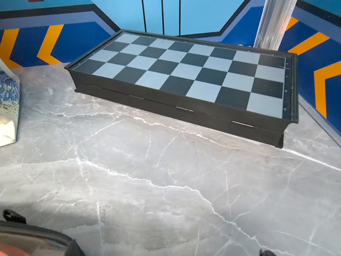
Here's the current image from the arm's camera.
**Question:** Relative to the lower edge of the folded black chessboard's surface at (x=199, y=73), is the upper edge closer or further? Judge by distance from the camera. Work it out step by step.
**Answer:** Normal (right, down, forward): (-0.03, -0.74, -0.67)
Result: Further.

